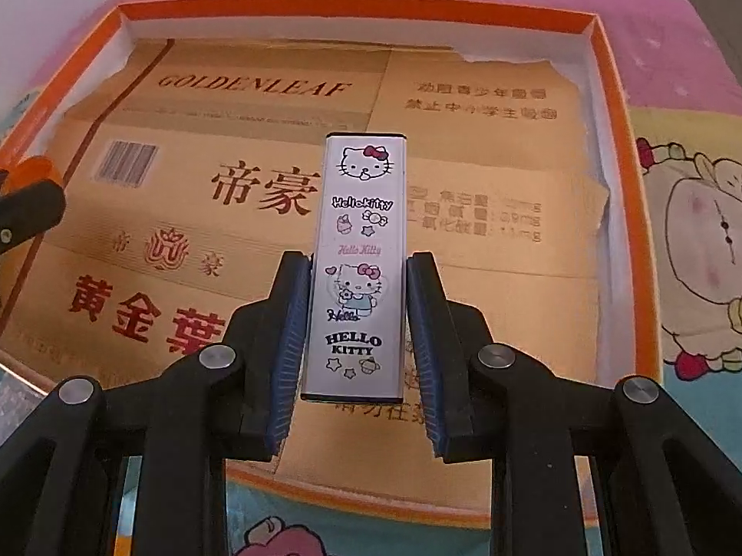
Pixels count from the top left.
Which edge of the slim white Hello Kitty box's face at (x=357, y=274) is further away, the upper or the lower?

The upper edge

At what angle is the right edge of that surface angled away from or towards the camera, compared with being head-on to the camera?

Towards the camera by 7°

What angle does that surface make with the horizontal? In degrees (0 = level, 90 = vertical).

8°

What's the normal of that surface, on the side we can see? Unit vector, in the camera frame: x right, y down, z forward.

[-0.09, -0.30, -0.95]

